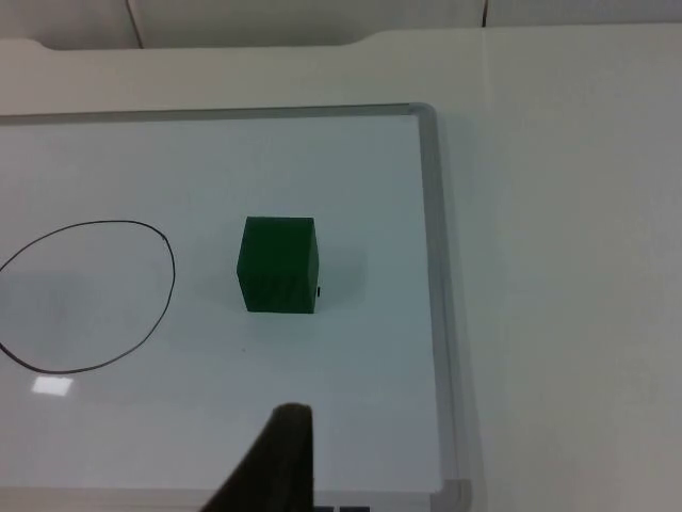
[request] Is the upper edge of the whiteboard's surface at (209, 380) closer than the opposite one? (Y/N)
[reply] N
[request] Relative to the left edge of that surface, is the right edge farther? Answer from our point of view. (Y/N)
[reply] N
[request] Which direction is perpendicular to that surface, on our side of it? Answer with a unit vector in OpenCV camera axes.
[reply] [-0.07, -0.66, -0.75]
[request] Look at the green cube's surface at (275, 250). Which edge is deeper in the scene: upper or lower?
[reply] the upper edge
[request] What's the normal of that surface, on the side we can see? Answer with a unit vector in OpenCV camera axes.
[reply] [-0.06, -0.64, -0.77]
